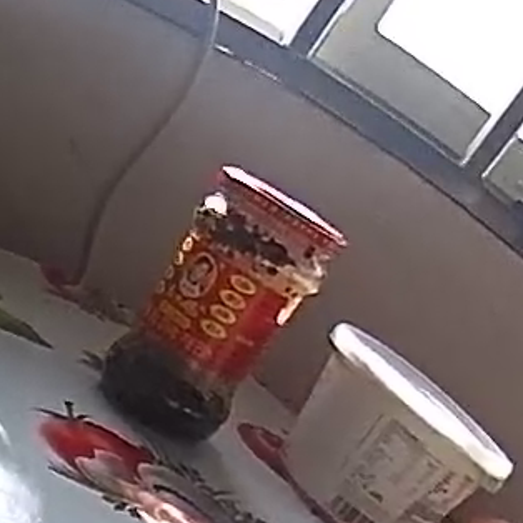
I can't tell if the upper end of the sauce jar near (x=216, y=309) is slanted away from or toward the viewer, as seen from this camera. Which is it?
toward
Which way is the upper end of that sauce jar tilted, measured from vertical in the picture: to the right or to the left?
right
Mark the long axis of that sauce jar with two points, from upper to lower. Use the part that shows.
(x=284, y=194) and (x=147, y=427)
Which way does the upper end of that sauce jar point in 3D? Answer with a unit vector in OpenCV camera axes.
x=0.51, y=-0.85, z=-0.11
